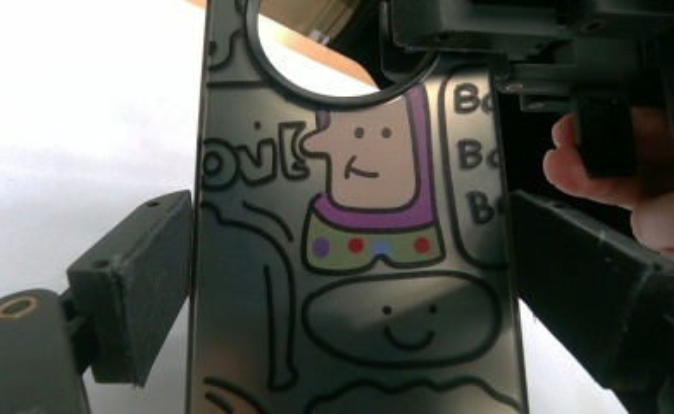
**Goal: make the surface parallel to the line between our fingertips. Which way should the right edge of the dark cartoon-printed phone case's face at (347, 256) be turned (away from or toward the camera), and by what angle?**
turn it 2 degrees away from the camera

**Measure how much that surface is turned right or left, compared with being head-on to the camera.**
4 degrees right

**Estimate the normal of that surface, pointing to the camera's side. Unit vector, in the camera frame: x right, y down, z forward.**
(0.05, -0.20, -0.98)

